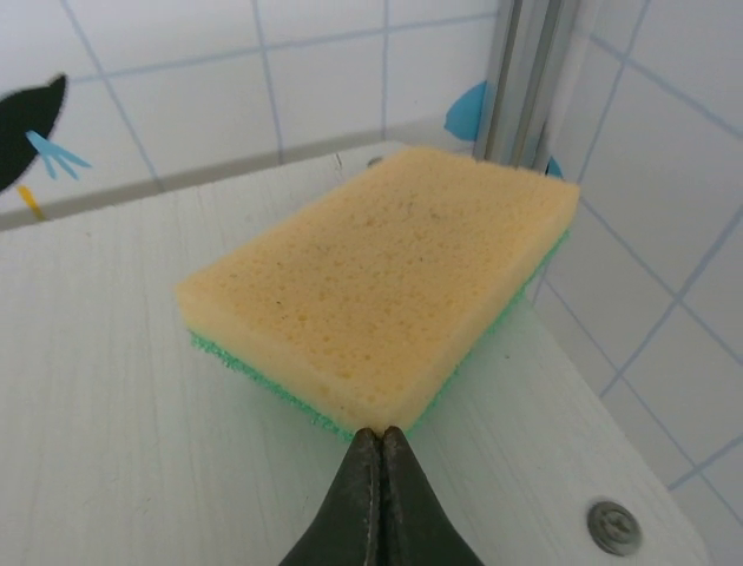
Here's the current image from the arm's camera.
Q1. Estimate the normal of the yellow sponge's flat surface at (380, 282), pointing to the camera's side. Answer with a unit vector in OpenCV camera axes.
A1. x=-0.02, y=-0.73, z=-0.68

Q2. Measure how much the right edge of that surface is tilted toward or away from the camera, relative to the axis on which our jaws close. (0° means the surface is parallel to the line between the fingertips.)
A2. 0°

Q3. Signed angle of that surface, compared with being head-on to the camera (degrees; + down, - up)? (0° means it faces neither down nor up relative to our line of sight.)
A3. -47

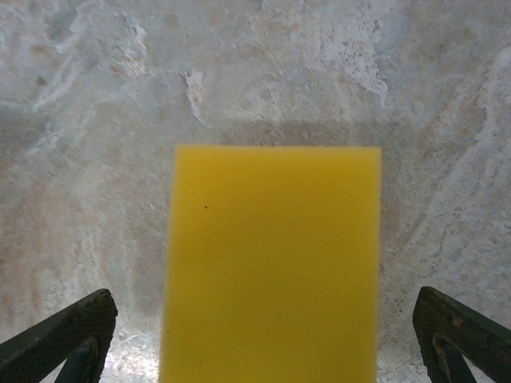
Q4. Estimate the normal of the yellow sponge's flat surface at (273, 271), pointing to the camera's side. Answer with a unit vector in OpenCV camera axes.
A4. x=-0.13, y=-0.10, z=-0.99

